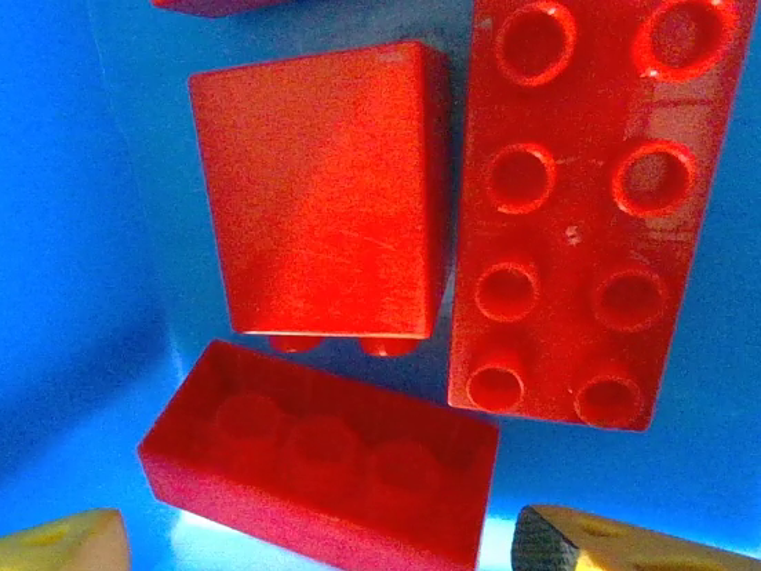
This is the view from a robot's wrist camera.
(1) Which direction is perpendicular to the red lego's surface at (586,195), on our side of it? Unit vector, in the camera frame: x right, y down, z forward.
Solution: x=-0.17, y=0.33, z=-0.93
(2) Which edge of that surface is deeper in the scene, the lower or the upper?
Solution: the lower edge
